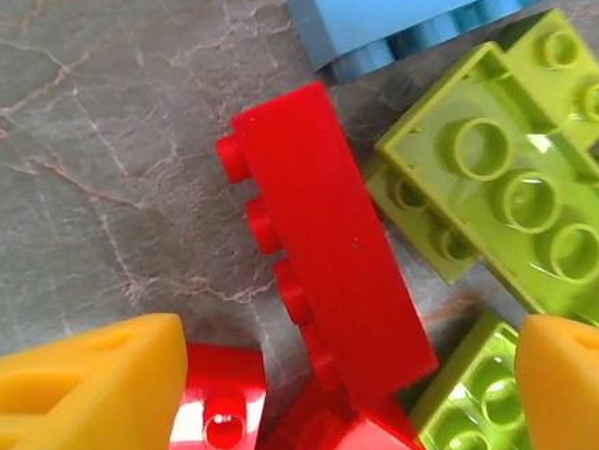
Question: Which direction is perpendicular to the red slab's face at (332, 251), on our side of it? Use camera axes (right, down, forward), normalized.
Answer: (0.08, 0.17, -0.98)

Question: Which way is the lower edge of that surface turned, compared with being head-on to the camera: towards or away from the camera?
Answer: Away

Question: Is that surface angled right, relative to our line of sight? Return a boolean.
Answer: True

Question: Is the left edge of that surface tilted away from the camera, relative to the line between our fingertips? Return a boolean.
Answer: False

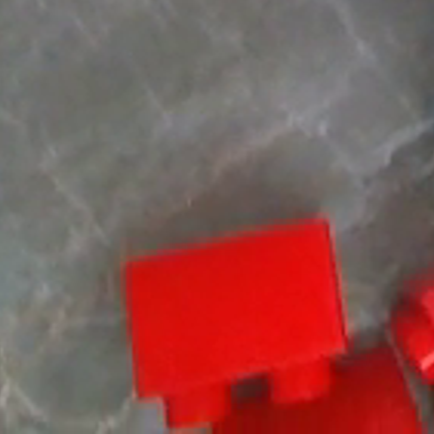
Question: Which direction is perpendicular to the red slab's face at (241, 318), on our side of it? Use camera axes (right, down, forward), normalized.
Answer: (-0.04, -0.04, -1.00)

